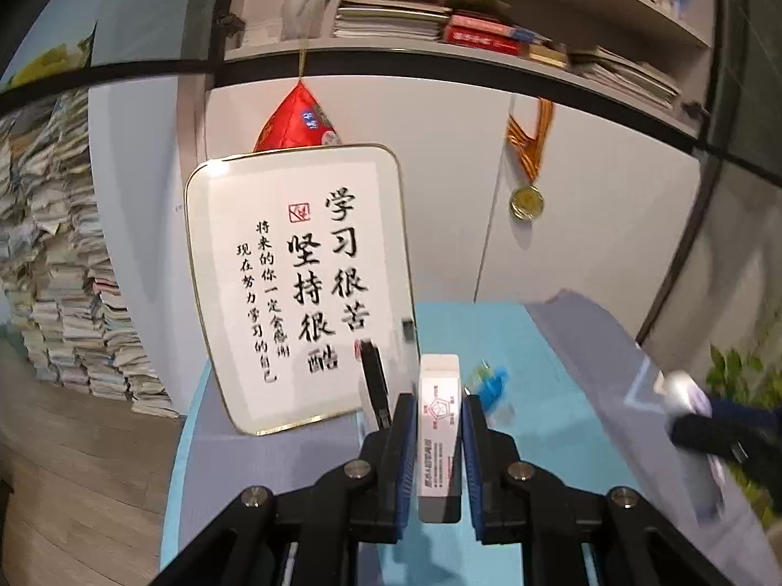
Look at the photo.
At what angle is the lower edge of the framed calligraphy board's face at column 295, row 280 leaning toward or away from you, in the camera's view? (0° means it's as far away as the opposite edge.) away by 4 degrees
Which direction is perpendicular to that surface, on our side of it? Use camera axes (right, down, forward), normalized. (0.35, 0.10, -0.93)
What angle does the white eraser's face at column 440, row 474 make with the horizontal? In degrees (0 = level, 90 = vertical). 41 degrees
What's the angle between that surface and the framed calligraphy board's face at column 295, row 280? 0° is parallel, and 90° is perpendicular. 43 degrees
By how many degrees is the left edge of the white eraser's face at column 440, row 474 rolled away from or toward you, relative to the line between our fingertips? away by 6 degrees
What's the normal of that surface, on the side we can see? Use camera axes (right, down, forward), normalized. (-0.24, -0.32, -0.92)
